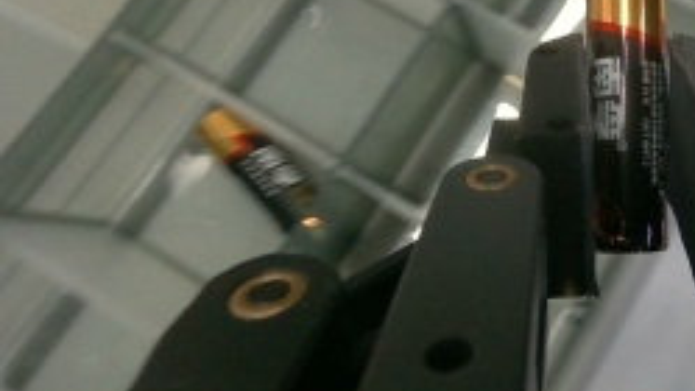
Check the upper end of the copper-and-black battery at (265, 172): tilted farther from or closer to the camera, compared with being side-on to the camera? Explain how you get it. Ends: upper (210, 112); lower (317, 229)
Axis, lower to upper (right, down, forward): [-0.63, -0.72, 0.29]
Result: farther
